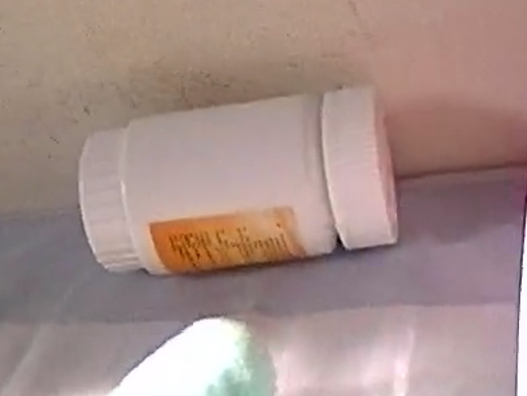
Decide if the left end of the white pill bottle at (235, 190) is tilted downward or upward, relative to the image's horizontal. Down.
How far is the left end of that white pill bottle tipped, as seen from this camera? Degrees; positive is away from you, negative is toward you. 13
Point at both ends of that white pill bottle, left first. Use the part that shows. (80, 219) and (392, 162)
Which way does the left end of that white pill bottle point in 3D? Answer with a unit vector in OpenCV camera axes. (-0.97, 0.17, 0.19)
